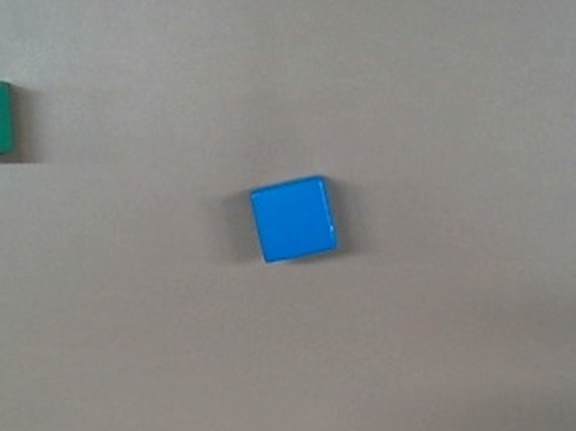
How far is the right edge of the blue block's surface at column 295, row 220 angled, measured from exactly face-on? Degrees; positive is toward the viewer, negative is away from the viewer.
3

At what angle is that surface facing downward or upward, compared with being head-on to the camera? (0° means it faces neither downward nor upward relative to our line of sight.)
Down by 6°

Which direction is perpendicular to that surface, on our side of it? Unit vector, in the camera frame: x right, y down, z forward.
(-0.06, 0.10, -0.99)

